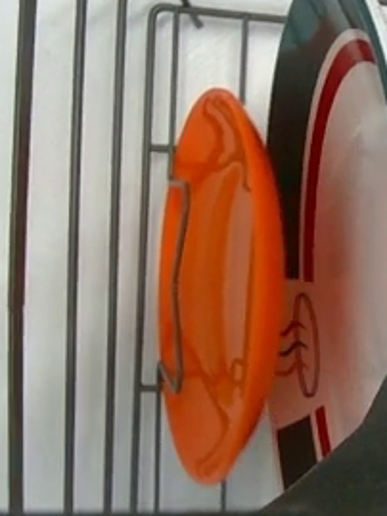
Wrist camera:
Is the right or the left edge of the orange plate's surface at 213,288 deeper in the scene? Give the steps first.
Normal (right, down, forward): (-0.96, -0.03, -0.29)
Result: The left edge
